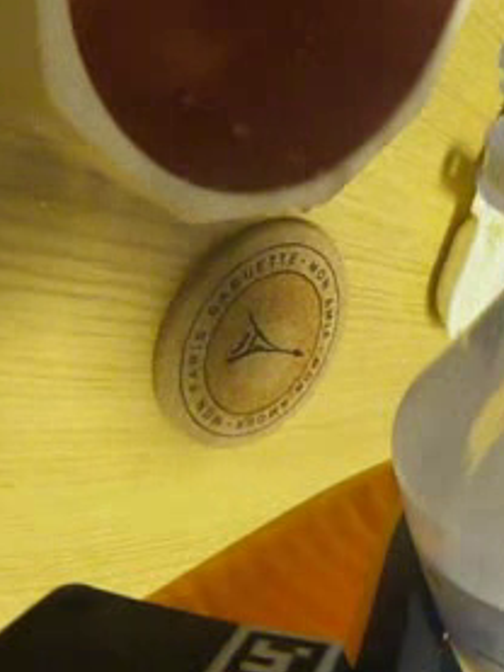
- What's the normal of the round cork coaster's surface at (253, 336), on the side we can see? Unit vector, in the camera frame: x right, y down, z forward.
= [0.71, 0.32, -0.63]
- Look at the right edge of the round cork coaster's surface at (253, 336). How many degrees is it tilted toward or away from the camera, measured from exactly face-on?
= 48 degrees away
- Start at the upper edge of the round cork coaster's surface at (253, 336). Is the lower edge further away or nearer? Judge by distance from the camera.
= Further away
